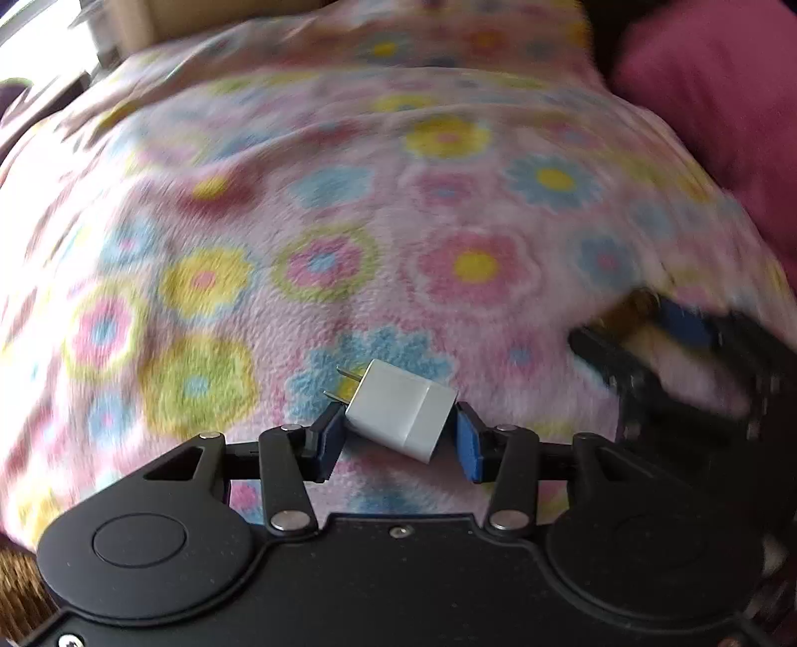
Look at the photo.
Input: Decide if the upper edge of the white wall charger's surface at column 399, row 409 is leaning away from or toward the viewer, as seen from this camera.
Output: Away.
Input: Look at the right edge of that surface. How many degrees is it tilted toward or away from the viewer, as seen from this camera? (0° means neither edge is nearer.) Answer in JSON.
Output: {"direction": "toward", "degrees": 3}
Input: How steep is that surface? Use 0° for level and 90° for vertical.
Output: 5 deg.
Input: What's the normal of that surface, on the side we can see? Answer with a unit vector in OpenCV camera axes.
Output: [-0.06, -0.49, -0.87]
